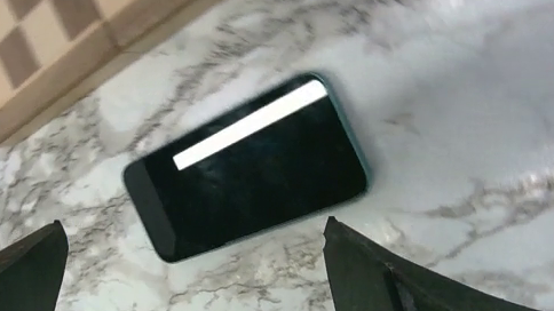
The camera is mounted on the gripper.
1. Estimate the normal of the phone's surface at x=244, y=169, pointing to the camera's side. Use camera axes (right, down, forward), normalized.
[-0.36, 0.19, -0.91]
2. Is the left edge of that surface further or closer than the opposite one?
further
